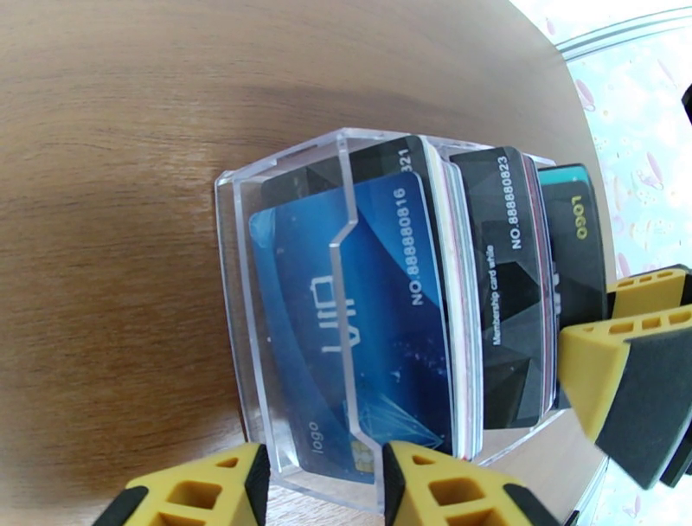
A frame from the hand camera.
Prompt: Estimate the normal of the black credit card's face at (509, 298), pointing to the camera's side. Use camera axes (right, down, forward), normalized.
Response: x=-0.04, y=-0.01, z=-1.00

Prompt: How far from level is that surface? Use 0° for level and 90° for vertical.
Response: 37°

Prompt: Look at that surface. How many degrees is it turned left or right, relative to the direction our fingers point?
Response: left by 6°

